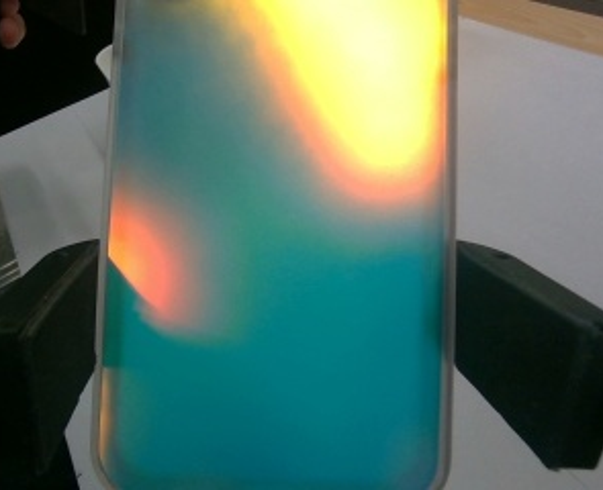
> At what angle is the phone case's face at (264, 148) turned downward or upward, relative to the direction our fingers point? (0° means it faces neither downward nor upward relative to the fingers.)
upward by 21°
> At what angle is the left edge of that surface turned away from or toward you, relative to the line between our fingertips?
away from me by 2°
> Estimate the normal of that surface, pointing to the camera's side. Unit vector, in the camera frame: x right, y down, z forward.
(0.14, -0.06, -0.99)
